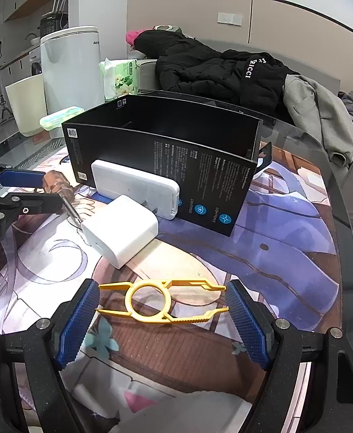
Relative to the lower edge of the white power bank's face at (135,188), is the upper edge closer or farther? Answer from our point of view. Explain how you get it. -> Normal (right, down, forward): (-0.39, 0.62, -0.68)
Result: closer
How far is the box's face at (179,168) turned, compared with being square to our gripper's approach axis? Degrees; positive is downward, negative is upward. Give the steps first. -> Normal (right, down, forward): (-0.39, 0.64, -0.67)
Fingers: (-0.07, -0.19, 0.98)
Result: 34
